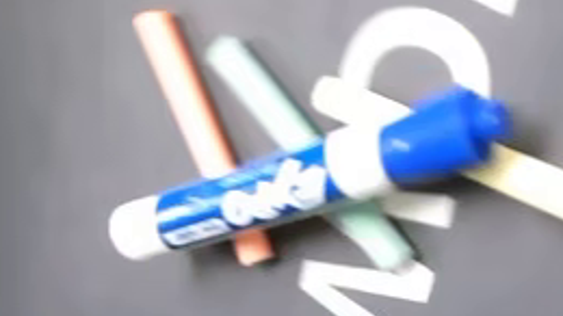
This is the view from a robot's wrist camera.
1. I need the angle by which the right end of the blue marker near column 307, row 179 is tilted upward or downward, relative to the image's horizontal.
up by 17 degrees
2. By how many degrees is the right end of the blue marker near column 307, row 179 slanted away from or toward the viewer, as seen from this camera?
toward by 36 degrees
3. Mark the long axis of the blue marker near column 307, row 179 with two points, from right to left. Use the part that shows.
column 510, row 118 and column 111, row 239
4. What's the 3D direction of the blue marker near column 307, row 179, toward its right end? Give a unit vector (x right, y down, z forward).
(0.78, -0.26, -0.57)
